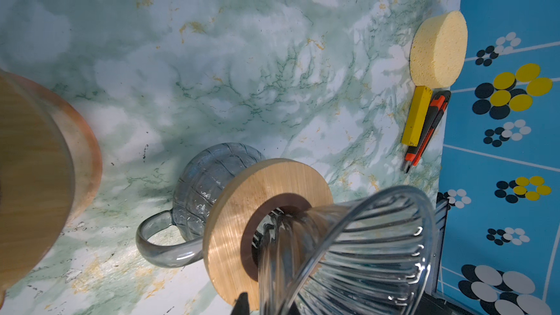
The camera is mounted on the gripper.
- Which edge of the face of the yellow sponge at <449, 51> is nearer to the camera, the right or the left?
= left
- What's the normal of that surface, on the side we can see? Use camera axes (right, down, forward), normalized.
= x=0.54, y=0.15, z=-0.83
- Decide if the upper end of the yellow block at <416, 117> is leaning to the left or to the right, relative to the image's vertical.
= right
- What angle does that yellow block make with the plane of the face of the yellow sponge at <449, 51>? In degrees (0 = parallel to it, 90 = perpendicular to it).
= 0 degrees
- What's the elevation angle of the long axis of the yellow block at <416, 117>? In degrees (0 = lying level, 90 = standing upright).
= 0 degrees
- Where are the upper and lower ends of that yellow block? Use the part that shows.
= <425, 86> and <408, 145>
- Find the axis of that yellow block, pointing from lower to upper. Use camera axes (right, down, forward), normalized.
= x=0.22, y=-0.97, z=-0.03
